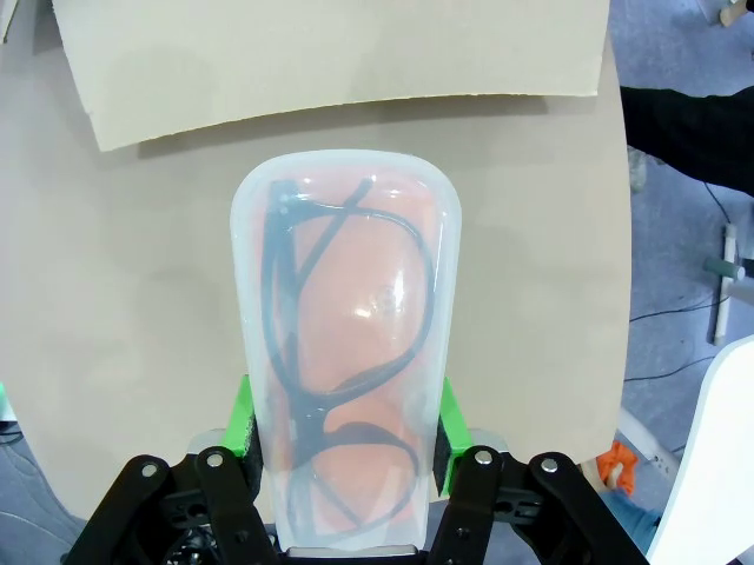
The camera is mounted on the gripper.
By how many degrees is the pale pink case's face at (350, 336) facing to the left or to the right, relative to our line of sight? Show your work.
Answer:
Normal (right, down, forward): [0.06, 0.21, -0.97]
Result: 0 degrees
